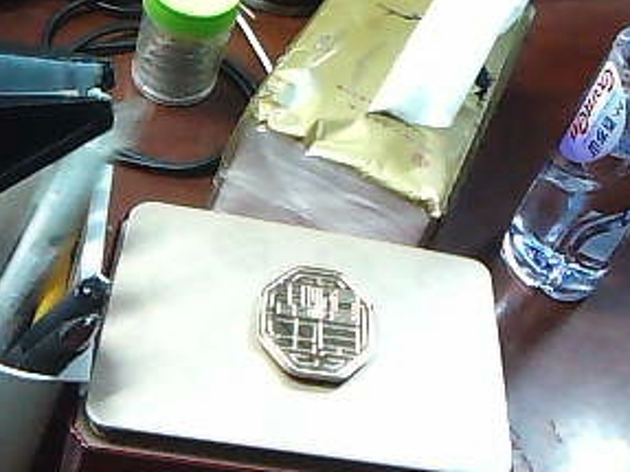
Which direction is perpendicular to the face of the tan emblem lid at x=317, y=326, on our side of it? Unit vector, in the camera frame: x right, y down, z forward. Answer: (0.24, -0.53, -0.81)
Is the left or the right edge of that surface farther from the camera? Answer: The right edge.
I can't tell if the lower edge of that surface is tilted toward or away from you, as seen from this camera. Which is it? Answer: Toward me.
